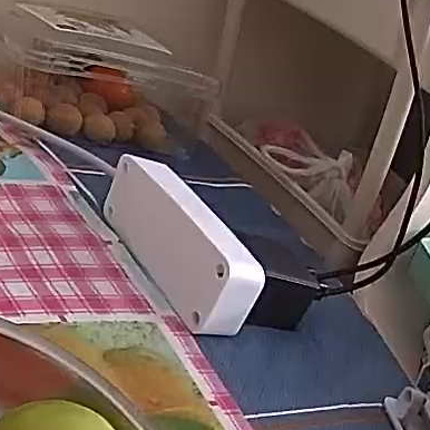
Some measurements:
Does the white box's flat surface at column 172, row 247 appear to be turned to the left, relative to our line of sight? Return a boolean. True
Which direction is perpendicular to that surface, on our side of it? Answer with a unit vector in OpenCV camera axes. x=-0.70, y=-0.14, z=-0.70
